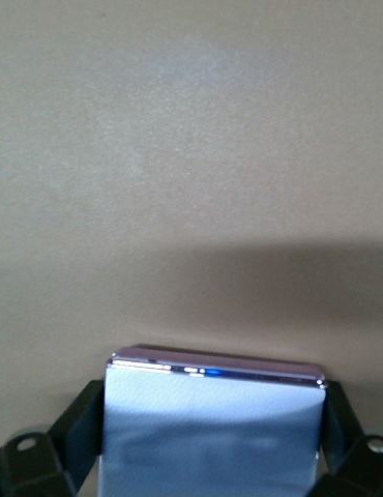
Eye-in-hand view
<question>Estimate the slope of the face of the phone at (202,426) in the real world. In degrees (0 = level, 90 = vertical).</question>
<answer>3°</answer>
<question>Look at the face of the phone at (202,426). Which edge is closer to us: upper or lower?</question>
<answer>The upper edge</answer>
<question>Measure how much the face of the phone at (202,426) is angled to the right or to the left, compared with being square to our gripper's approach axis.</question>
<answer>0°</answer>
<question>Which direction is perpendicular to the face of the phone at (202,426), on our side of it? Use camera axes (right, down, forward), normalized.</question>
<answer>[-0.12, 0.07, -0.99]</answer>
